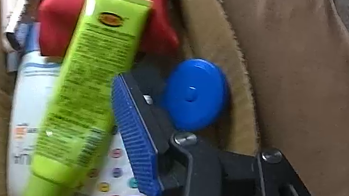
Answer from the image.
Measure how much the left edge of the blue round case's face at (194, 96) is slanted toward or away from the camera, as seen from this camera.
24° away.
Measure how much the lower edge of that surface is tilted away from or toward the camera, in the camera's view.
4° toward.
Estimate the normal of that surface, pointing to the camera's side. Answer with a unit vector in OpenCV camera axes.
(-0.47, -0.06, -0.88)
